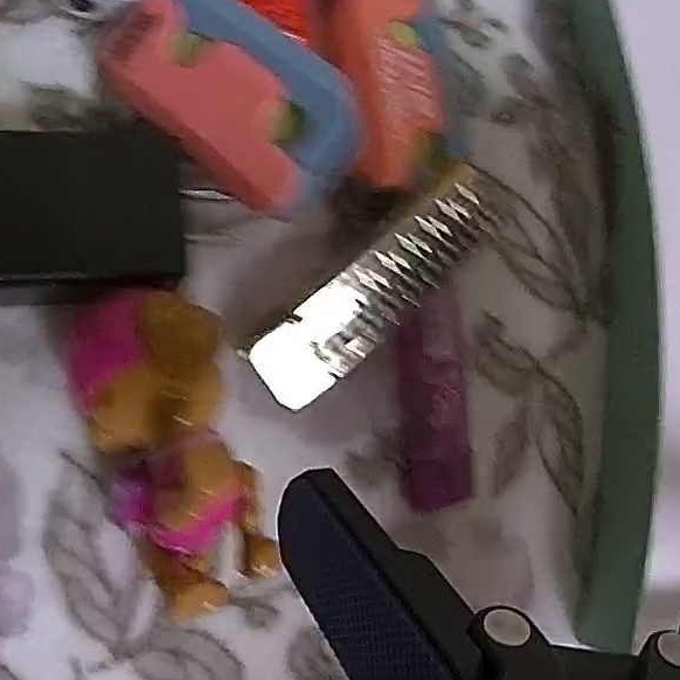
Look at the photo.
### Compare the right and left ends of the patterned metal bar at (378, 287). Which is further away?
Right

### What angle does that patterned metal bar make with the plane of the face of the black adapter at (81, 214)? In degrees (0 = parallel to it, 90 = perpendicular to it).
21 deg

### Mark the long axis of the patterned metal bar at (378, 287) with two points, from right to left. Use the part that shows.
(483, 178) and (266, 391)

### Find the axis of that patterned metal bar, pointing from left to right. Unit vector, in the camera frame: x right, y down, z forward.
[0.75, -0.66, 0.09]

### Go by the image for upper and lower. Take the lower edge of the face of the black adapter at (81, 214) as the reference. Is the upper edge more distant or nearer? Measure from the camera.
More distant

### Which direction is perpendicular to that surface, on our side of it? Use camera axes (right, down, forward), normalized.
[0.46, -0.14, -0.88]

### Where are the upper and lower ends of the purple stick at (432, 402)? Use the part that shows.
(421, 292) and (436, 512)

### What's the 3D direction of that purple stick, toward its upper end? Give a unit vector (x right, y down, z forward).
[-0.11, -0.99, 0.08]

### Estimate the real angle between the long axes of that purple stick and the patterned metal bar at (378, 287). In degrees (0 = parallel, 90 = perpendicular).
54 deg

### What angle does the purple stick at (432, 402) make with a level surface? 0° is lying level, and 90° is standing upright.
1 deg

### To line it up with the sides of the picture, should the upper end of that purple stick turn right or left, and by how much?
Turn it right by 4 deg

